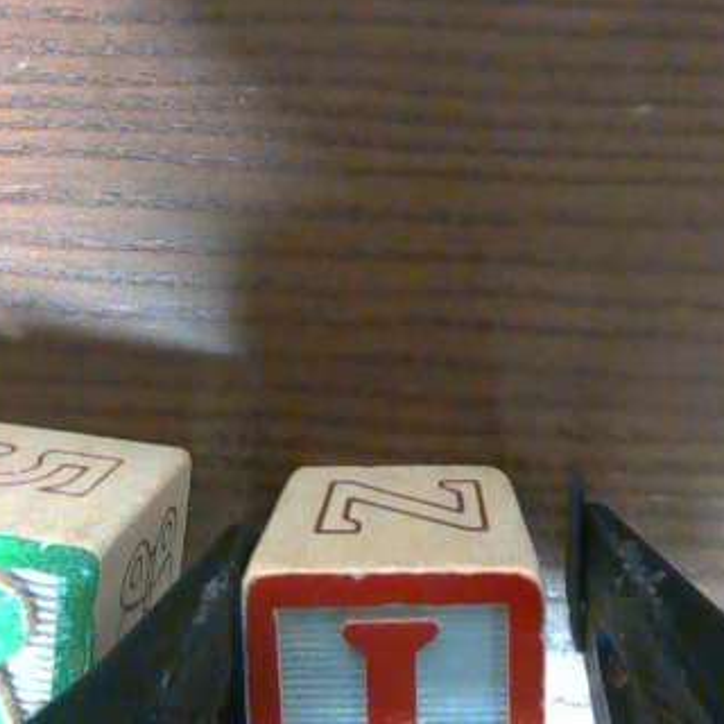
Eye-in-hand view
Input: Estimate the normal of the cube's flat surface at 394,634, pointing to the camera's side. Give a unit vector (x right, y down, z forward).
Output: (-0.04, 0.17, -0.98)
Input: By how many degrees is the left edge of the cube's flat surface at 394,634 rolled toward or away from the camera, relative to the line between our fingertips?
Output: Toward by 1°
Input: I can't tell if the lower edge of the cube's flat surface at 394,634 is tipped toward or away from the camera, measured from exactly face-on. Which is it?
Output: Away
